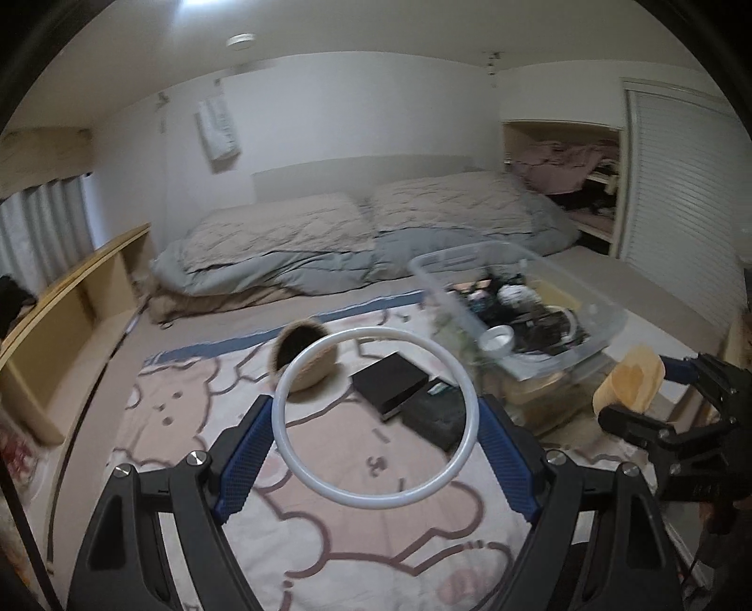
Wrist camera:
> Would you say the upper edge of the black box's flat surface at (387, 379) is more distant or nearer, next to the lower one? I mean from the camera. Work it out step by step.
Normal (right, down, forward): x=-0.07, y=-0.87, z=-0.48
Result: more distant
